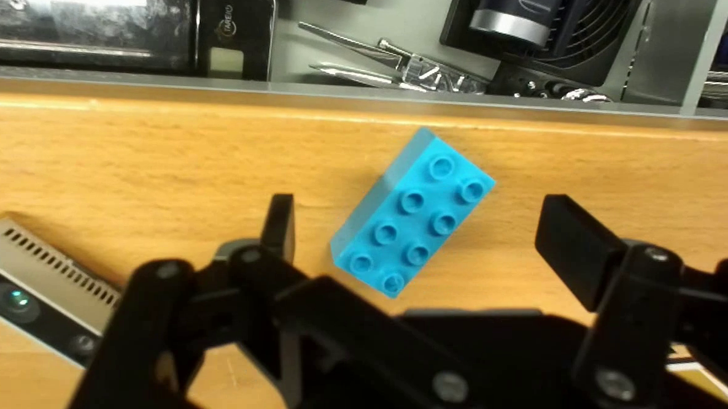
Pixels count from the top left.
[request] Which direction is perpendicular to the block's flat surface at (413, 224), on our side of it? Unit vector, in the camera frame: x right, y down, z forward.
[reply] x=0.12, y=0.43, z=-0.90
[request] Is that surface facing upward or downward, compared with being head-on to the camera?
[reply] Downward.
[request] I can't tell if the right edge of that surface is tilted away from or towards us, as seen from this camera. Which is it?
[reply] Away from us.
